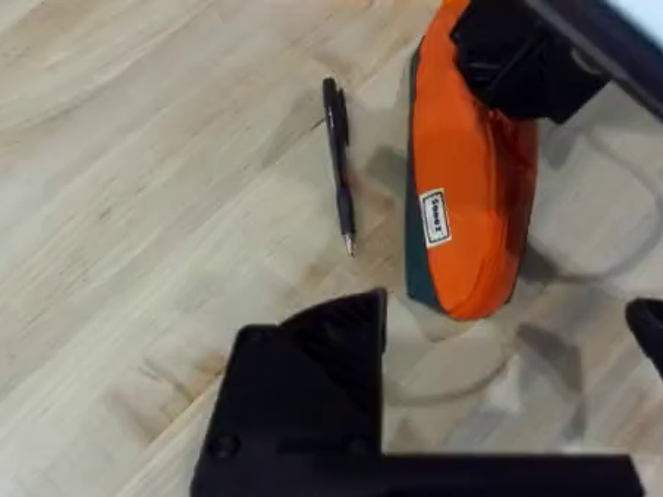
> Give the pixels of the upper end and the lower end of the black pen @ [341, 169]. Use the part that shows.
[331, 77] and [349, 256]
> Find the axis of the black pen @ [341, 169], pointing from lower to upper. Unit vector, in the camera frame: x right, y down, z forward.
x=-0.09, y=-0.95, z=0.29
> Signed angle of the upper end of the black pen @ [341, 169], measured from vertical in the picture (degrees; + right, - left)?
-6
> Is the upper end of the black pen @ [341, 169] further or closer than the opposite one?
Further.
